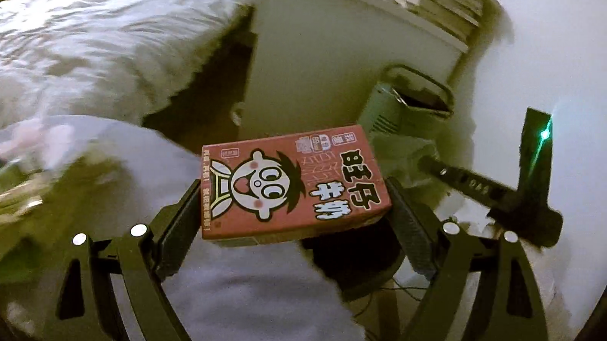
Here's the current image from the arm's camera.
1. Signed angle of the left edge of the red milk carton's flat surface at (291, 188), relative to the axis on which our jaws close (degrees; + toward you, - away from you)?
0
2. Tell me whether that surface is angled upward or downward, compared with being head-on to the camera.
up
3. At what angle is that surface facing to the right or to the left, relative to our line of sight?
0°
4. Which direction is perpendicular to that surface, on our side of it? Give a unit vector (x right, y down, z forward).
[0.04, -0.43, -0.90]
